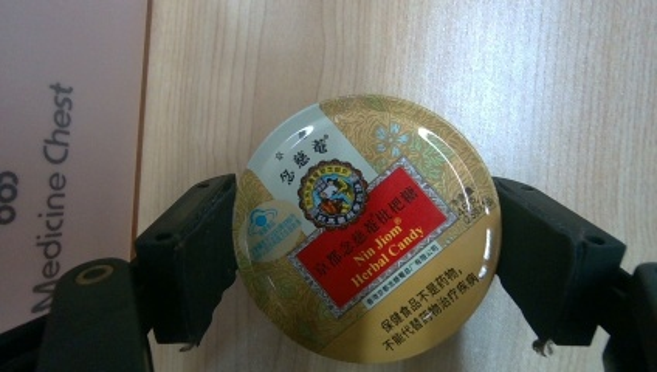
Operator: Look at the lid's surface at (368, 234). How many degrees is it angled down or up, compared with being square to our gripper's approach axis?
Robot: 13° up
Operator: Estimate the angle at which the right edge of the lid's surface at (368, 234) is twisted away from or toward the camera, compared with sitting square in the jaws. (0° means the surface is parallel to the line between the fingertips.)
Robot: 5° toward the camera
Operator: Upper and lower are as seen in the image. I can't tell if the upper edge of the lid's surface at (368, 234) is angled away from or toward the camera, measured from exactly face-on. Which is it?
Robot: Toward the camera
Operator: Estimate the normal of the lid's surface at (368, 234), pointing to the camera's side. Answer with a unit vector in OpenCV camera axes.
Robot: (-0.08, 0.07, -0.99)
